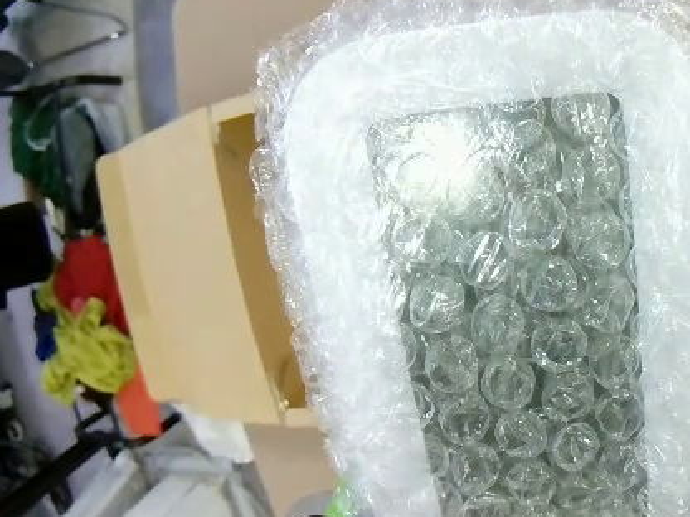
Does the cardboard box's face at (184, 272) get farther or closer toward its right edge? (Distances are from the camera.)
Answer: closer
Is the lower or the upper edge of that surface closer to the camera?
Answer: the upper edge
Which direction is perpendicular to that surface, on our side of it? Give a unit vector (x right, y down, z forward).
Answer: [-0.66, 0.21, -0.72]
